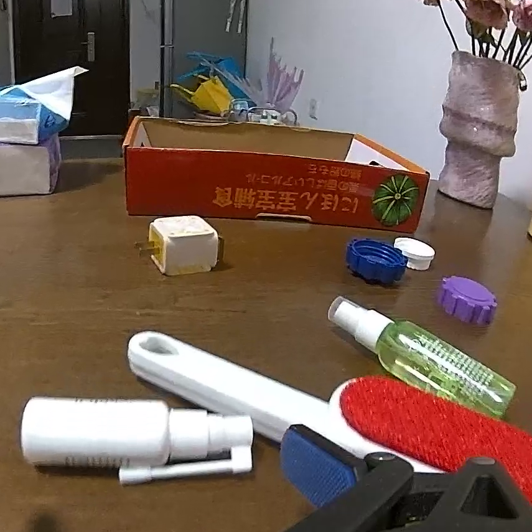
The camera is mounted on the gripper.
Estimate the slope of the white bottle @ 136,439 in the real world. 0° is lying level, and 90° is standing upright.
9°
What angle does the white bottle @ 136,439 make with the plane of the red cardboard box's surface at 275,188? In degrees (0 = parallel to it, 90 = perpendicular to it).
2°
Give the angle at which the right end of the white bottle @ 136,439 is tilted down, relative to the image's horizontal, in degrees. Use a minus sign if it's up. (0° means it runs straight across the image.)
6
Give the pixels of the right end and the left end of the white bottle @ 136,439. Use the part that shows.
252,449 and 21,424
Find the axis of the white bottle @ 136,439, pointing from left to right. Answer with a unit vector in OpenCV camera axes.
x=0.93, y=0.15, z=0.33
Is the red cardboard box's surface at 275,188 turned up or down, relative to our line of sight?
down
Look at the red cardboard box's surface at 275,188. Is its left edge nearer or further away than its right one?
nearer
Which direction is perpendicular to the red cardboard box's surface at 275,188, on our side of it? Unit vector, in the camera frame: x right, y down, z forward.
x=0.18, y=0.48, z=-0.86
